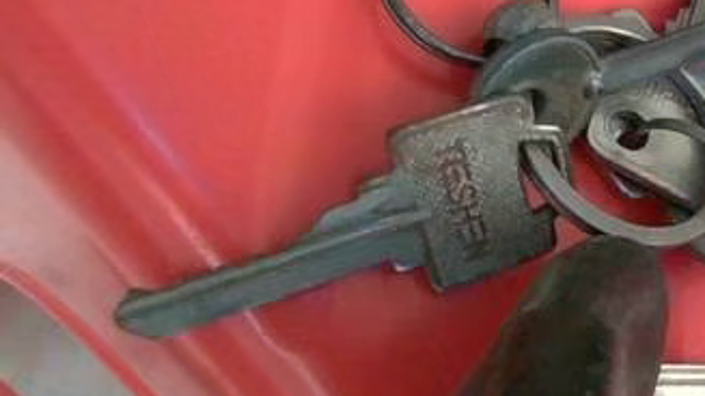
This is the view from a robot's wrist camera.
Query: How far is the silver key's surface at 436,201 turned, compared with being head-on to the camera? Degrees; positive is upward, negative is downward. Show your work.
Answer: Normal (right, down, forward): [0.06, -0.07, -1.00]
Result: 4
